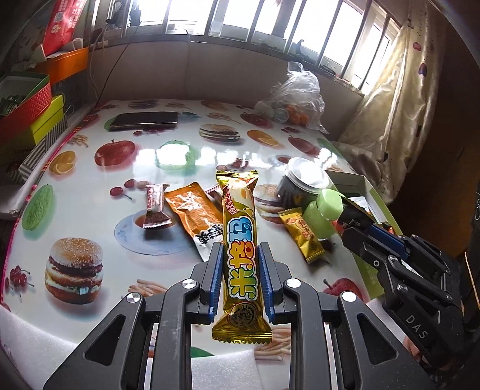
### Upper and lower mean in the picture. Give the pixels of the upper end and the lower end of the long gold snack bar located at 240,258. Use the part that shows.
236,170 and 244,344

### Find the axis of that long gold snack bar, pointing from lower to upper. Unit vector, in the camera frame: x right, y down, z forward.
x=-0.04, y=-0.81, z=0.58

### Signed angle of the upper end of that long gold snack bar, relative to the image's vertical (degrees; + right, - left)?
-2

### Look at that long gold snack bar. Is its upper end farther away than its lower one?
yes

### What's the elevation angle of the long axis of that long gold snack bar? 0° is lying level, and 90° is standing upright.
8 deg

